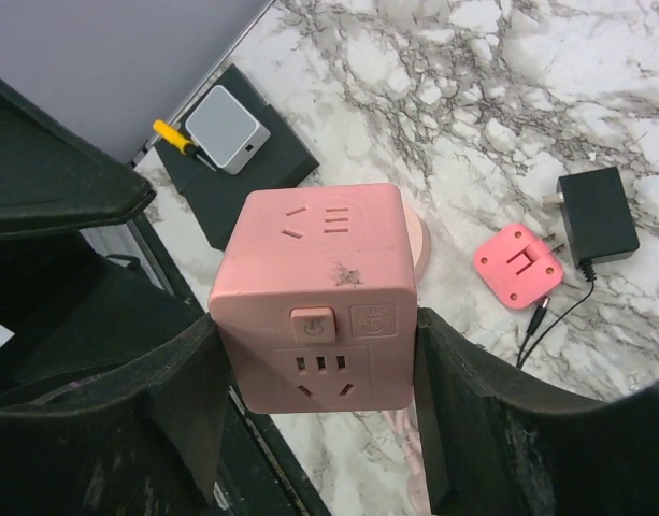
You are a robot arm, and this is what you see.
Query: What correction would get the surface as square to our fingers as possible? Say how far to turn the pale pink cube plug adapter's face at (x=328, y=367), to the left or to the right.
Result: Turn it right by 1°
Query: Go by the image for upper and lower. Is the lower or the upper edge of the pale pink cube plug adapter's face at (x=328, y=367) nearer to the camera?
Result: Upper
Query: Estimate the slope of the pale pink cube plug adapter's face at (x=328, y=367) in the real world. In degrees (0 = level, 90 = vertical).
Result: 52°
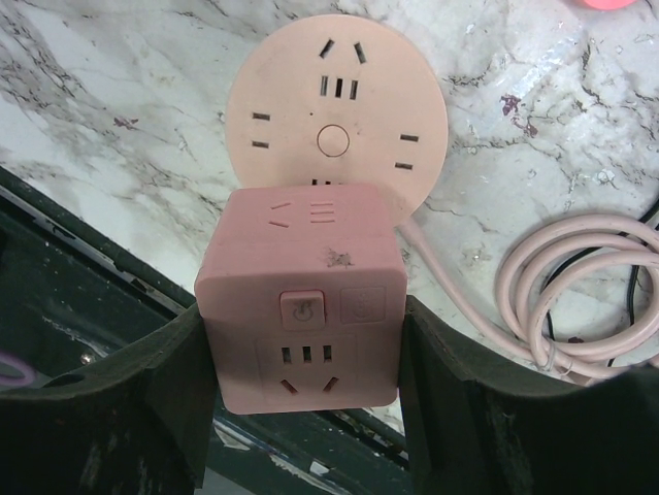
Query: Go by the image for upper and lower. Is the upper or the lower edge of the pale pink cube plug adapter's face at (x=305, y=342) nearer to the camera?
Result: Upper
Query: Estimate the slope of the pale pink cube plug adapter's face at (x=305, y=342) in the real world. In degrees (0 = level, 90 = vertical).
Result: 11°
